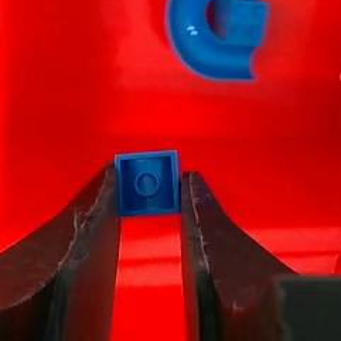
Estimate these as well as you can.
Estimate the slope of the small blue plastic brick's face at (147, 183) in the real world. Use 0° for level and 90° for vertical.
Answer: 27 degrees
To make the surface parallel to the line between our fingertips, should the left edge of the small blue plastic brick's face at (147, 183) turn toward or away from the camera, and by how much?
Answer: Turn it 4 degrees away from the camera
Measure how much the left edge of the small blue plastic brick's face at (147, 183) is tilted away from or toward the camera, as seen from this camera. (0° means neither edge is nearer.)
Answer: 1 degree toward
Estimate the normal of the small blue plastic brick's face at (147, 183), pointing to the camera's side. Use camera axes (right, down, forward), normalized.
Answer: [0.06, -0.01, -1.00]
